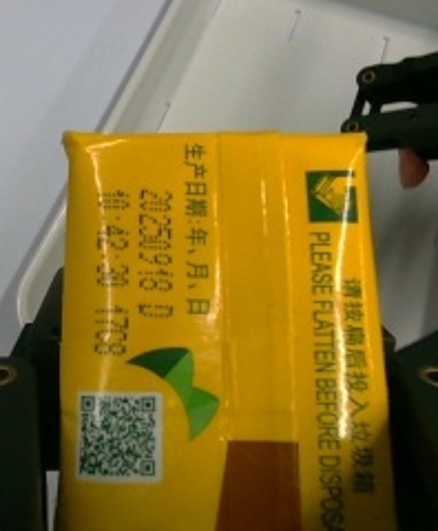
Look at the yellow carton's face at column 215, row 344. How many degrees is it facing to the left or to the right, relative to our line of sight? to the right by 8 deg
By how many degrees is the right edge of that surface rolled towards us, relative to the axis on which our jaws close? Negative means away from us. 0
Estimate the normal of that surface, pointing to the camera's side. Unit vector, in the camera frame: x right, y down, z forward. (0.15, -0.15, -0.98)
